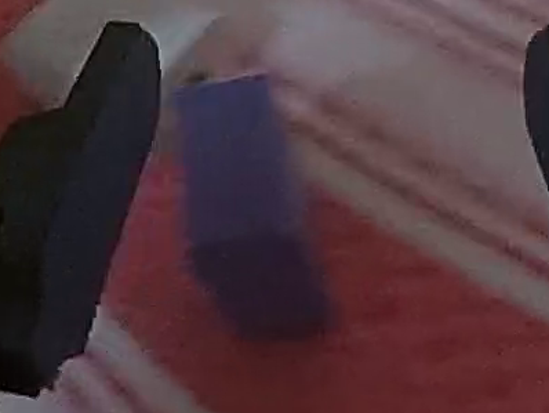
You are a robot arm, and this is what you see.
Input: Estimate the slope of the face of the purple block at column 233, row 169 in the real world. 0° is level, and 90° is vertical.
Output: 5 deg
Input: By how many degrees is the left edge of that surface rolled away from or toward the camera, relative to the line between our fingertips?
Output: Away by 7 deg
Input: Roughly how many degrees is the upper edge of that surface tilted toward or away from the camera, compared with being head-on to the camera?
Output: Away by 38 deg
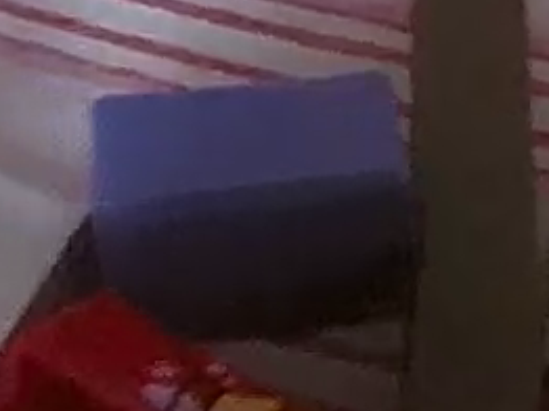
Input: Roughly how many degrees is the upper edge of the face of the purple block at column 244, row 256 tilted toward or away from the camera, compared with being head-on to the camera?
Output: Toward by 54 deg
